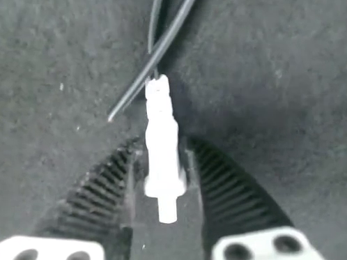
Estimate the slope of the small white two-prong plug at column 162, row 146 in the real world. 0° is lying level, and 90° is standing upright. 17°
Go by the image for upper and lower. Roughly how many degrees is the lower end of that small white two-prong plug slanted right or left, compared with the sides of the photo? right by 4°
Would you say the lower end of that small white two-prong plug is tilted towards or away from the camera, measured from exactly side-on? away
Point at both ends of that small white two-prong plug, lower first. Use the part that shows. column 167, row 223 and column 157, row 75
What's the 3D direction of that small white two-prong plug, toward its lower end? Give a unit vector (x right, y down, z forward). [0.06, 0.95, 0.32]
